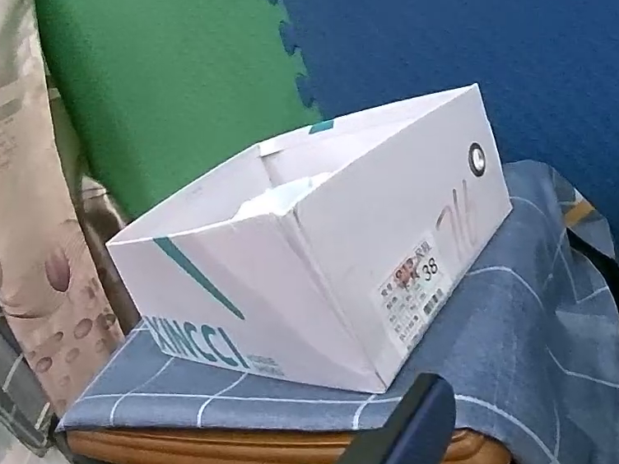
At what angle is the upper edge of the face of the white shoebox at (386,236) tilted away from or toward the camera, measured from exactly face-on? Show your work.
Normal (right, down, forward): [0.65, -0.10, -0.76]
Result: Away by 9°.
